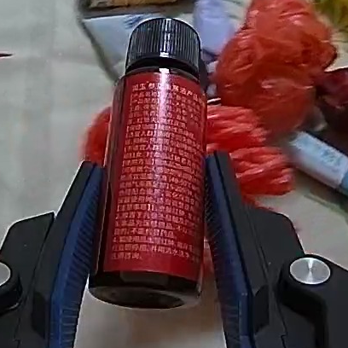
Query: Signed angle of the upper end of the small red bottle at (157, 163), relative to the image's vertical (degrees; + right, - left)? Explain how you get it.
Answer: Ends: upper (167, 18); lower (146, 308)
Result: 4
